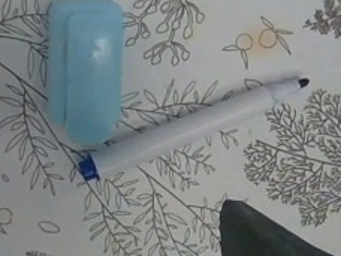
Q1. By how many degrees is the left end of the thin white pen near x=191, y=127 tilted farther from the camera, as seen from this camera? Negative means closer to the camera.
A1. -13

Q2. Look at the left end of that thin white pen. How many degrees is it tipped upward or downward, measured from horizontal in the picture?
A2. Down by 23°.

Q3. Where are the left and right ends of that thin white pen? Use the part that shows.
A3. x=81, y=174 and x=307, y=78

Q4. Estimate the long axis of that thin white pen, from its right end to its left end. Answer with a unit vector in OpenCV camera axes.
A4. [-0.91, 0.38, -0.18]

